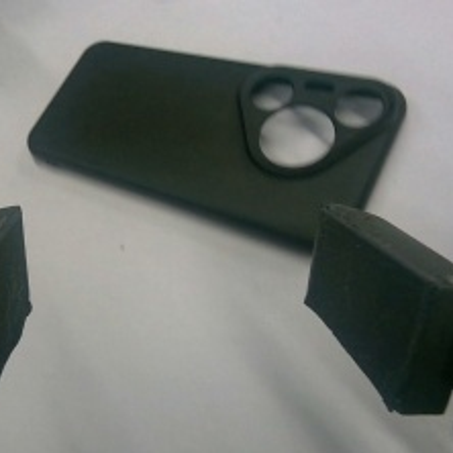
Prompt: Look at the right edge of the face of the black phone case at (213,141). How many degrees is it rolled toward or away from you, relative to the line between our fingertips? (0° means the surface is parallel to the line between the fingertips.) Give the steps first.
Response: Normal (right, down, forward): x=-0.18, y=-0.44, z=-0.88
Line between the fingertips: x=0.98, y=0.01, z=0.20
Result: 21° toward

